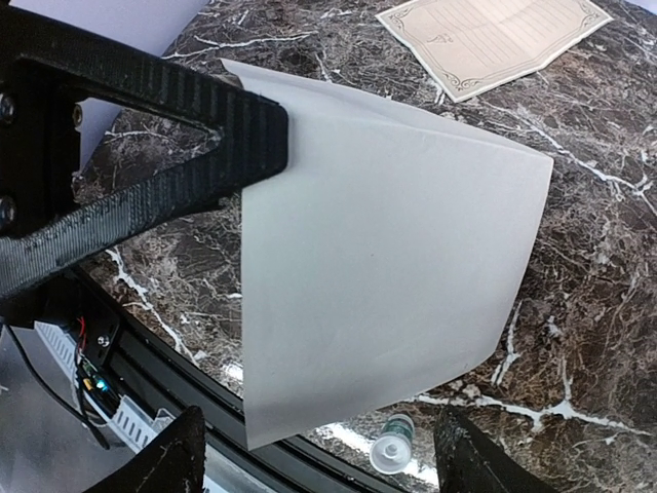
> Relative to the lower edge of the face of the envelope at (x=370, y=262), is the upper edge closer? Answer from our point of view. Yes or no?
yes
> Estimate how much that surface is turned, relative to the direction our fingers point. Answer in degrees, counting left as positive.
-26
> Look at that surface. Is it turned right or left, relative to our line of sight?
right
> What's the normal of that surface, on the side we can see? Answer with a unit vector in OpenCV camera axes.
x=0.45, y=0.28, z=-0.84
